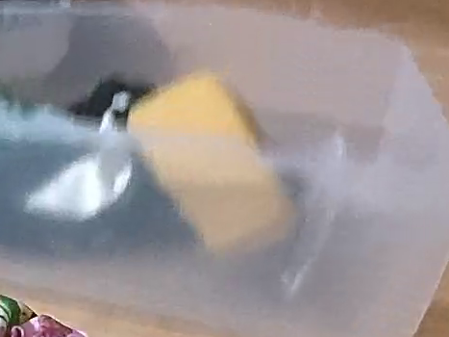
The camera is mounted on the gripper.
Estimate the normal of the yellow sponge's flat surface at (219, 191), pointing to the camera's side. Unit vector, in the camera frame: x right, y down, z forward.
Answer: (-0.13, 0.53, -0.84)
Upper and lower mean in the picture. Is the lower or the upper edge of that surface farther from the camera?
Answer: Lower.
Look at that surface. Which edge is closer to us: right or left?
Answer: Right.
